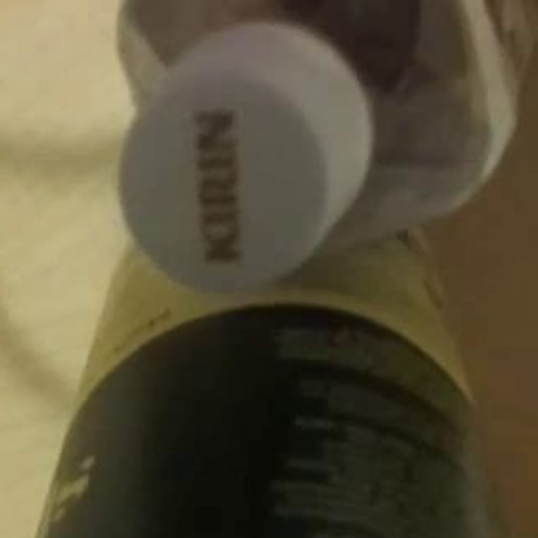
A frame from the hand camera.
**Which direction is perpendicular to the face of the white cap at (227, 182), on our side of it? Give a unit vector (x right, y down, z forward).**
x=-0.15, y=0.43, z=-0.89

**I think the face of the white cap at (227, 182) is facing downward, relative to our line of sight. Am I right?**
yes

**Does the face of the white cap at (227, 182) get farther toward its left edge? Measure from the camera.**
yes

